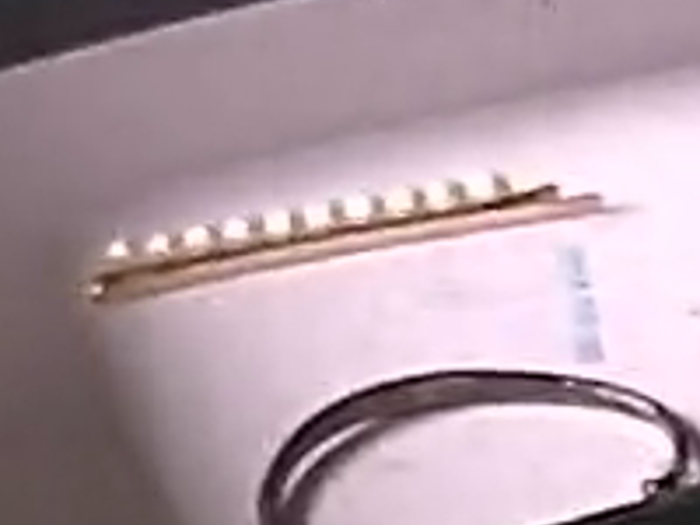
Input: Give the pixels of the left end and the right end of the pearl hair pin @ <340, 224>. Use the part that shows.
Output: <87, 274> and <595, 184>
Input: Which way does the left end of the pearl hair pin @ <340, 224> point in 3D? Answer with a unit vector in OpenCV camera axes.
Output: (-0.99, 0.15, -0.03)
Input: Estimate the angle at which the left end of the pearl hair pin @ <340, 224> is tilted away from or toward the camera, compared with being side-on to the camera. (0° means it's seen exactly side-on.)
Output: toward by 2 degrees
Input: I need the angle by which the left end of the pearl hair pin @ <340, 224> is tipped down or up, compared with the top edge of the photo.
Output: down by 10 degrees
